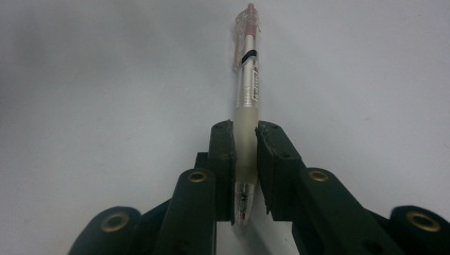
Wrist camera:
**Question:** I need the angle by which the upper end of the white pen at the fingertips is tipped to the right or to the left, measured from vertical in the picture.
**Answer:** right by 1 degree

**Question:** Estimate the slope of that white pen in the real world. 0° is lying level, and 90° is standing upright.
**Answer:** 2 degrees

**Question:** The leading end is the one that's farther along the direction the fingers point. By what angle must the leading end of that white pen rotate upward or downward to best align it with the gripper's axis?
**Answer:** turn it down by 45 degrees

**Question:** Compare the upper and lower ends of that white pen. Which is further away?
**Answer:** upper

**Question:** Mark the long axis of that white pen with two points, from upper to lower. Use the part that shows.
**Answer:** (247, 3) and (245, 225)

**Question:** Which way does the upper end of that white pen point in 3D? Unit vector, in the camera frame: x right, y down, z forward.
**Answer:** (0.05, -0.88, 0.47)

